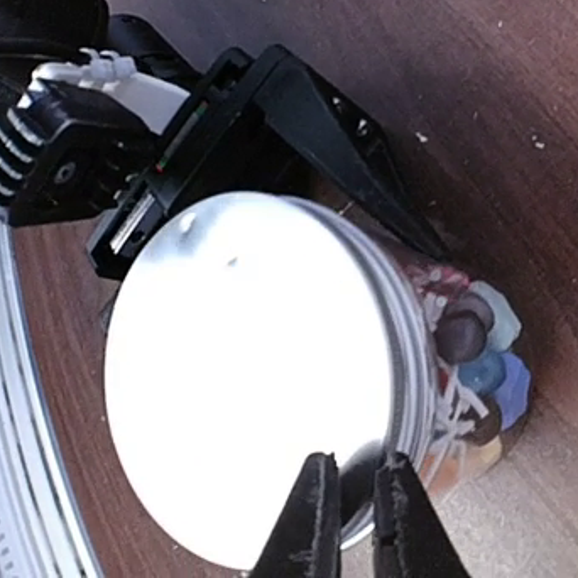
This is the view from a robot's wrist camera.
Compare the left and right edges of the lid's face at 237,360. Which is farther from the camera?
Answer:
The left edge.
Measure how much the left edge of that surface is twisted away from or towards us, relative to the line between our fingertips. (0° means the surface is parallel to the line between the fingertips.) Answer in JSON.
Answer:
{"direction": "away", "degrees": 30}
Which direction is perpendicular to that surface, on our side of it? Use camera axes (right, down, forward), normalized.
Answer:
[-0.59, -0.12, -0.80]
